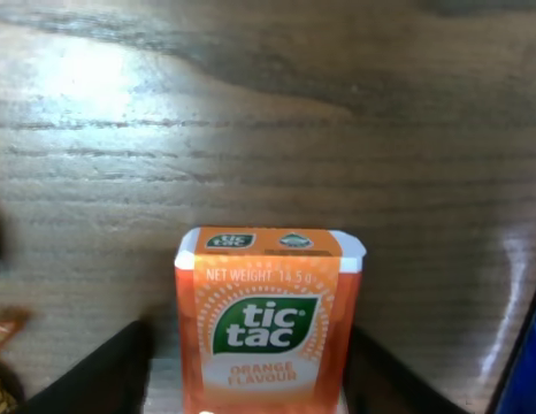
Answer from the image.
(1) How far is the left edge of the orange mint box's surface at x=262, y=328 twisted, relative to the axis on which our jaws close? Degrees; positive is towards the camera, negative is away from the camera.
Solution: 6
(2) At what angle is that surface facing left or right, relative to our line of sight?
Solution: 6° right
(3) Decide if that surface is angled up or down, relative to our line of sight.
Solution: down
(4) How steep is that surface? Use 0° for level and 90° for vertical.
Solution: 1°
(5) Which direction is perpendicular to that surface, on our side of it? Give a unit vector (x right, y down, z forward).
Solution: (0.11, 0.29, -0.95)
